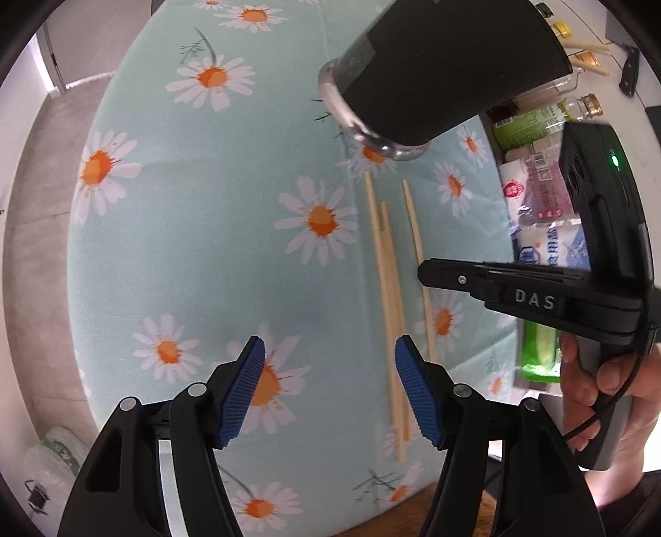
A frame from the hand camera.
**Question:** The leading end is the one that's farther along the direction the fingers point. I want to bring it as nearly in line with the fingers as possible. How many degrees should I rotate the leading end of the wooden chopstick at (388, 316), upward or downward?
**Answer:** turn it 75 degrees down

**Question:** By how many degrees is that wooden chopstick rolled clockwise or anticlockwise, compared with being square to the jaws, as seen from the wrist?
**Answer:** 8 degrees anticlockwise

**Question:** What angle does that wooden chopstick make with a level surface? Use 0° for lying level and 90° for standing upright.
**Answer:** 0 degrees

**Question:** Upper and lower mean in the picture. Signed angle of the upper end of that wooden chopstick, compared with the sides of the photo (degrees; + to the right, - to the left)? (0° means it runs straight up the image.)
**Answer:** -6

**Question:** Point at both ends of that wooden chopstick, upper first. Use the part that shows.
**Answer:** (366, 171) and (397, 461)

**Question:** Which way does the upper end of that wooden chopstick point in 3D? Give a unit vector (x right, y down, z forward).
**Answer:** (-0.13, -0.99, 0.03)

